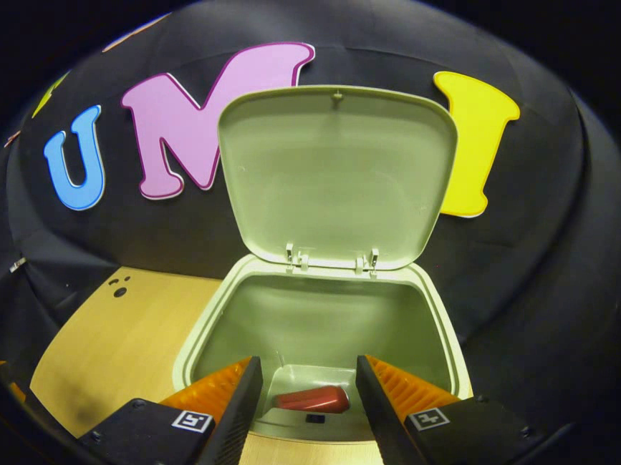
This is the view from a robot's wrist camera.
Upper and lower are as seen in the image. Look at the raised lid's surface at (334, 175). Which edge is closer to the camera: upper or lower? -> Upper.
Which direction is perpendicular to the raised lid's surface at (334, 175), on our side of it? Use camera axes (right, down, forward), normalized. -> [-0.12, 0.57, -0.81]
